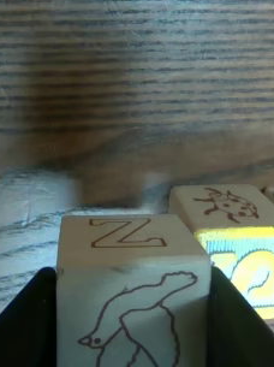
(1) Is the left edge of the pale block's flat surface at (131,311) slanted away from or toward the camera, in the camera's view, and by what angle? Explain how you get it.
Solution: Normal (right, down, forward): (0.11, 0.17, -0.98)
Result: 6 degrees toward the camera
